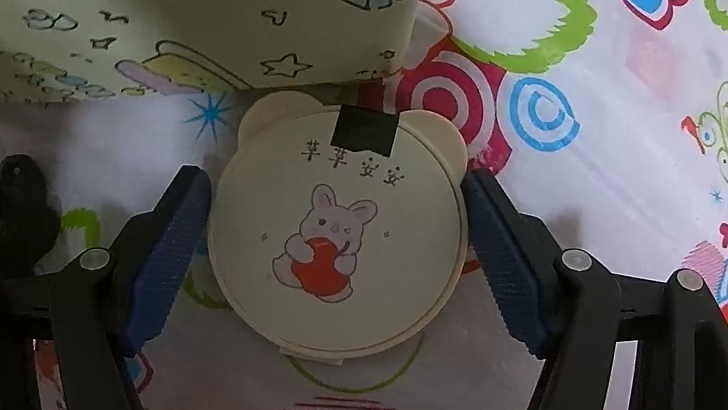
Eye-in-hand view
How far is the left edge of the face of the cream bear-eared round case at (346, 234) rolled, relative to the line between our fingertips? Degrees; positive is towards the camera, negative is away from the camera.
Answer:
-4
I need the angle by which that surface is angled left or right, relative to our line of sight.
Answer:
3° left
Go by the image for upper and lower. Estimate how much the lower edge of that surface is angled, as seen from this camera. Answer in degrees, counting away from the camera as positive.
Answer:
-3
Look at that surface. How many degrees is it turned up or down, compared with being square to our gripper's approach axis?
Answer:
41° up
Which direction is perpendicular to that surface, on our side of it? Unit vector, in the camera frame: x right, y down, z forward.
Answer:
[-0.01, -0.12, -0.99]
